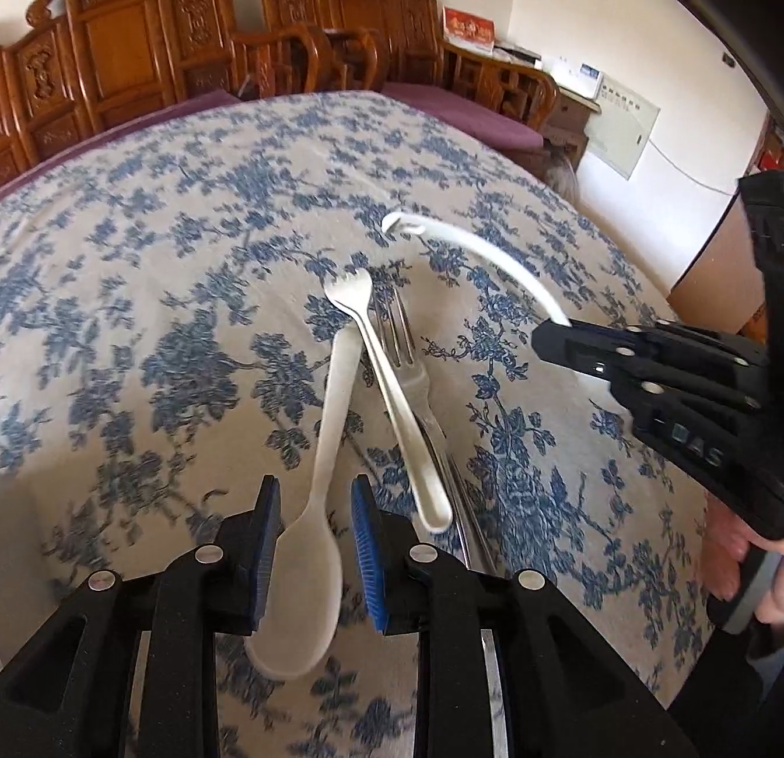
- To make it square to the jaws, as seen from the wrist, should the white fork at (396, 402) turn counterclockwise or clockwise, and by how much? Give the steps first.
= Ends: upper (342, 275); lower (442, 532)
Axis, lower to upper (right, down, forward): x=-0.36, y=-0.89, z=0.26
Fingers: x=-0.21, y=-0.22, z=0.95
Result: turn it 21 deg CW
